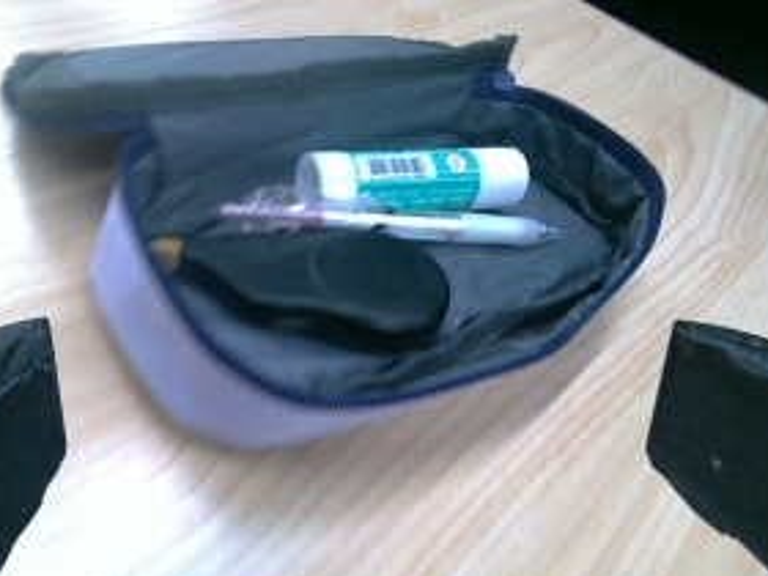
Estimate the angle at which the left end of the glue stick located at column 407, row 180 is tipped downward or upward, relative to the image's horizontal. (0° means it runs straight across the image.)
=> 0°
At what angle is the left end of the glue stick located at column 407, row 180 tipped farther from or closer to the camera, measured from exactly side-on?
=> Closer by 31°
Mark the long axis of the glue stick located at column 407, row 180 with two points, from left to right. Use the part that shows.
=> column 294, row 181 and column 528, row 179
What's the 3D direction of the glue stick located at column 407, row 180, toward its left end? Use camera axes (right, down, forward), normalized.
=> (-0.89, 0.06, -0.46)
